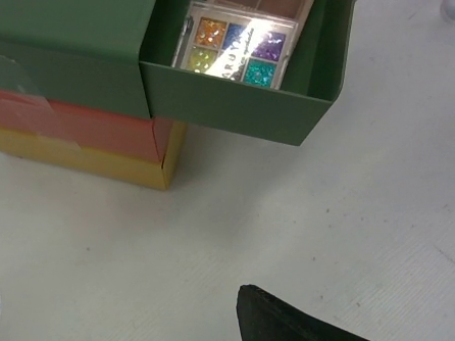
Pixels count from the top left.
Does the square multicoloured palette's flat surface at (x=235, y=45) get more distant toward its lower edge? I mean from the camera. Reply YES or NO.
NO

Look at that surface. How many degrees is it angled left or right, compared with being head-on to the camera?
2 degrees right

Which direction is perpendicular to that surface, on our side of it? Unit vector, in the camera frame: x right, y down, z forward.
[0.04, -0.16, -0.99]

